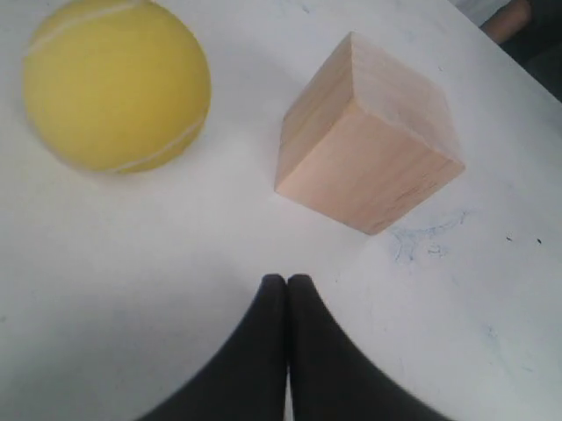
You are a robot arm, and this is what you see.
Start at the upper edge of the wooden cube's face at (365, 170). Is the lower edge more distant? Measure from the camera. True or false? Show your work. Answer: Normal (right, down, forward): [-0.10, 0.74, -0.66]
Result: true
